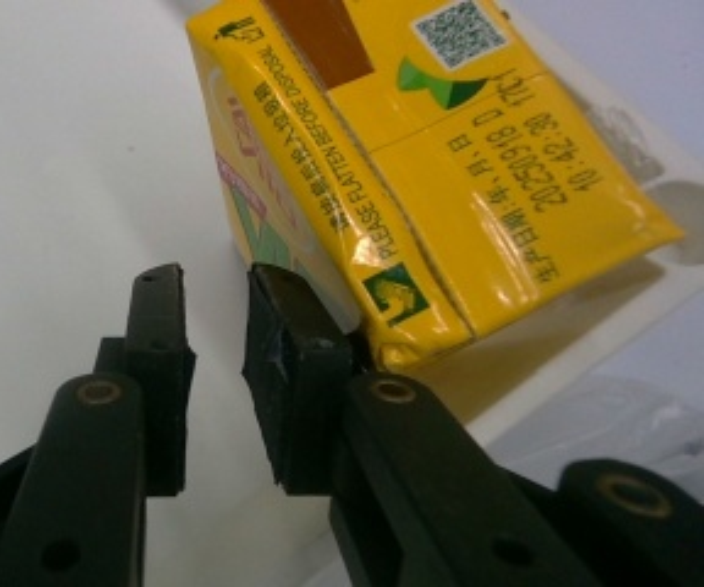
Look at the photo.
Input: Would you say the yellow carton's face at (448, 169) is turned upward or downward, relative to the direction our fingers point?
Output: Upward.
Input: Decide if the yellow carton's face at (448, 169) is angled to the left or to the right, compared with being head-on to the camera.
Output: To the right.
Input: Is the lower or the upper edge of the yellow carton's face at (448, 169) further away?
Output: The upper edge.
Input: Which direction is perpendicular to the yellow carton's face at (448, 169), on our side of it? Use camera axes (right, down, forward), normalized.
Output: [0.18, -0.19, -0.97]
